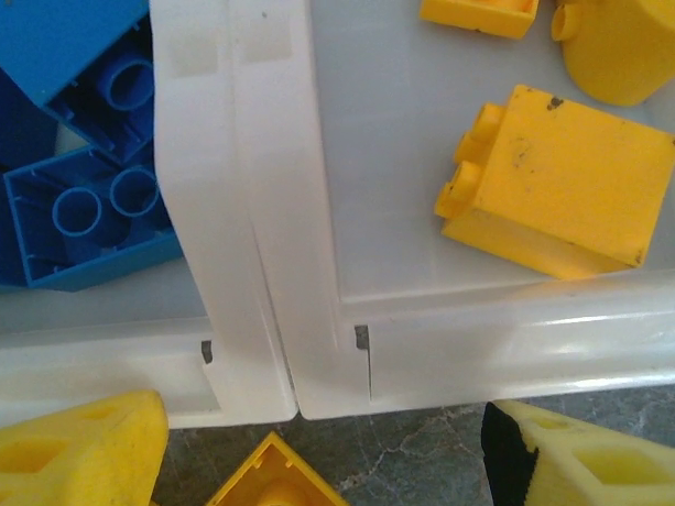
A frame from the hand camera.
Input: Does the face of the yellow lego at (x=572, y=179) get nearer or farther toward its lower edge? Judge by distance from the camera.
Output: nearer
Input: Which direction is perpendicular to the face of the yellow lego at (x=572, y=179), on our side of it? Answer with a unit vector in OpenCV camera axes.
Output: x=-0.02, y=-0.14, z=-0.99
